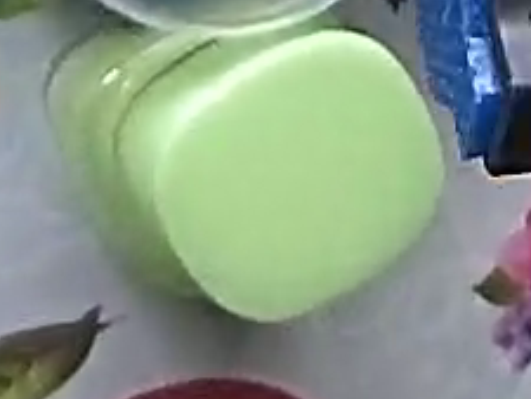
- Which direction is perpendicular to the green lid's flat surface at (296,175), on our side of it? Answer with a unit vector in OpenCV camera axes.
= (0.40, 0.27, -0.87)
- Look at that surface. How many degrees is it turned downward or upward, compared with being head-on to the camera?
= 16 degrees down
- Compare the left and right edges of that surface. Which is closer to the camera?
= Left
